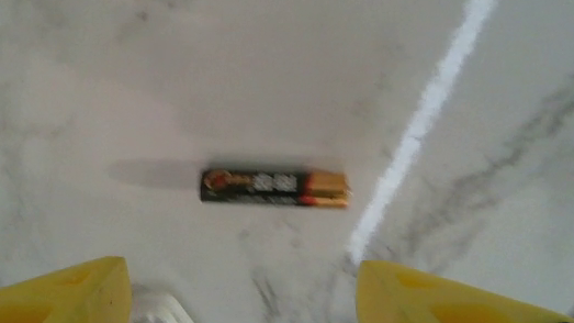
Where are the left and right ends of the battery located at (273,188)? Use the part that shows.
(199,183) and (349,192)
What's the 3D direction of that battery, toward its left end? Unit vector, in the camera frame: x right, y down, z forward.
x=-1.00, y=-0.05, z=0.00
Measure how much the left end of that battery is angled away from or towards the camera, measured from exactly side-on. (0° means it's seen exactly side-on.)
1 degree away from the camera
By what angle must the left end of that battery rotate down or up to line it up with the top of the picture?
Turn it 3 degrees down
